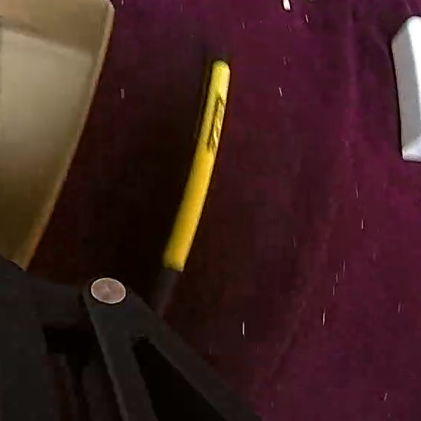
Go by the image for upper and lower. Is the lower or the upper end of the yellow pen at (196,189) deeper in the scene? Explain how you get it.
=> Ends: upper (221,60); lower (153,313)
Axis, lower to upper (right, down, forward): x=0.23, y=-0.94, z=0.25
Result: upper
